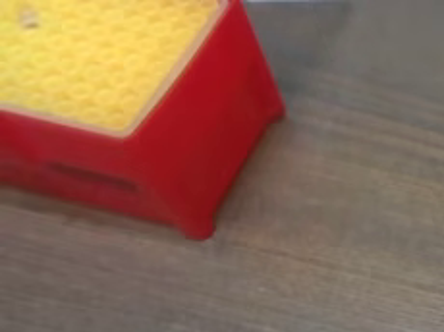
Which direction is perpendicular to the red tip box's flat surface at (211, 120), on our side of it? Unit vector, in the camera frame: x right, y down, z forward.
[0.83, 0.23, -0.51]
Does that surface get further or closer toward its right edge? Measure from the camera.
further
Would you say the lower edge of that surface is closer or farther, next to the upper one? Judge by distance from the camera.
farther
